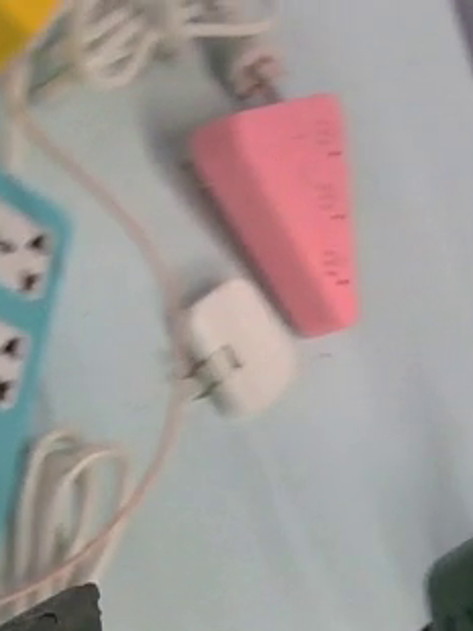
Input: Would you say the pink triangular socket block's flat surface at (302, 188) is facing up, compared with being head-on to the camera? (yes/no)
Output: yes
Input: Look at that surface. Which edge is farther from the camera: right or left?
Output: right
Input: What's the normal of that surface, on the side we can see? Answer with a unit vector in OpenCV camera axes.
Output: (0.80, -0.25, -0.55)
